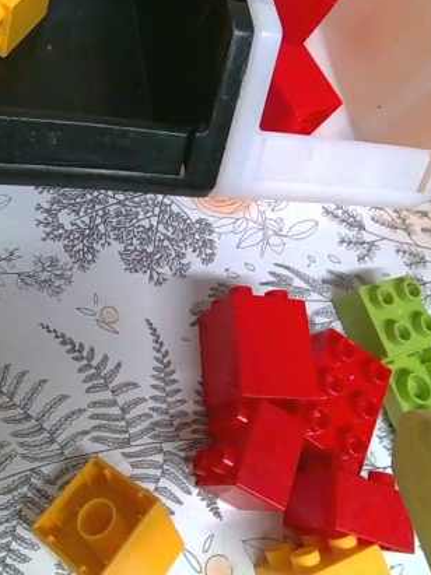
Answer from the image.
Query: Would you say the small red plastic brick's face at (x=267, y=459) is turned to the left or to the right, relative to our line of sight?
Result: Right
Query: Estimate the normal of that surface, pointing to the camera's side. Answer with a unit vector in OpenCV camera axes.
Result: [0.42, -0.34, -0.84]
